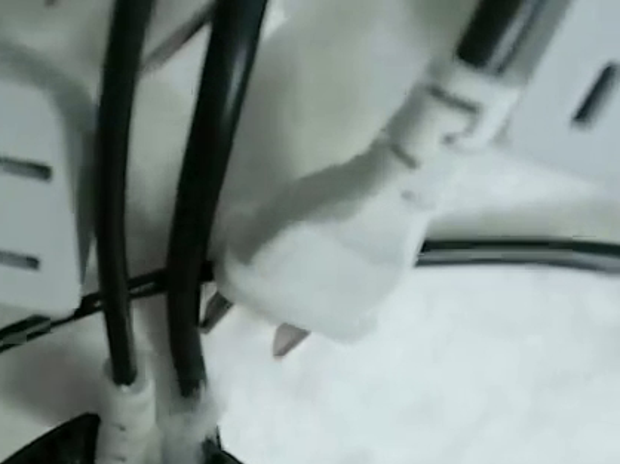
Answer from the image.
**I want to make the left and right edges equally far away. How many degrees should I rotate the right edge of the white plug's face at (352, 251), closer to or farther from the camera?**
turn it 3° closer to the camera

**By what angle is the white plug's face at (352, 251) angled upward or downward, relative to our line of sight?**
41° down

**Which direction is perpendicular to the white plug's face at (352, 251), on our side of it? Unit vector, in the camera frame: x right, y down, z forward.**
x=0.00, y=0.63, z=-0.78

